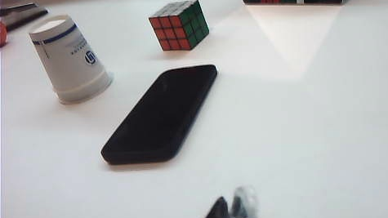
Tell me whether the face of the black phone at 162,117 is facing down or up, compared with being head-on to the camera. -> up
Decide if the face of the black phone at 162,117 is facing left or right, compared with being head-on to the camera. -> left
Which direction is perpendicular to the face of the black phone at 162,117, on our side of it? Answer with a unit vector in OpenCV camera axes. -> (-0.32, -0.78, -0.53)
